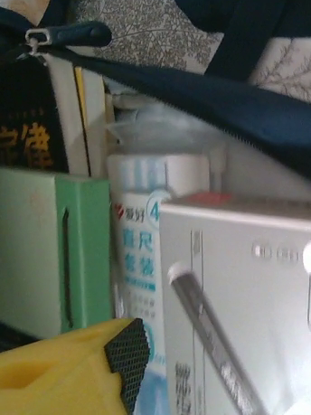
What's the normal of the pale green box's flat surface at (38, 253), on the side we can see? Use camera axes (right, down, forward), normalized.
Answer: x=-0.71, y=0.15, z=-0.69
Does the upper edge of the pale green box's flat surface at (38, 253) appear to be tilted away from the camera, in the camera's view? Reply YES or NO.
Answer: NO
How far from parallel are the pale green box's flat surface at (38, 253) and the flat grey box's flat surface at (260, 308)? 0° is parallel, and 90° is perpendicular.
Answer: 6 deg
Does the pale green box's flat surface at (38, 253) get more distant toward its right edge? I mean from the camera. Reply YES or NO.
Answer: NO
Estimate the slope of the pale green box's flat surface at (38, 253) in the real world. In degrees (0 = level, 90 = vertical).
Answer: 3 deg
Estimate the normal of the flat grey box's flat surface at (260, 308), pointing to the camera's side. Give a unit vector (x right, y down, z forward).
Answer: x=-0.63, y=0.20, z=-0.75
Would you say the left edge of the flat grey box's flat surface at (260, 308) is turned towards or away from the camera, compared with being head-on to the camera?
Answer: away
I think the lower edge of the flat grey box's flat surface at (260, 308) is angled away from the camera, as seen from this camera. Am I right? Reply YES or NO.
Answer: YES
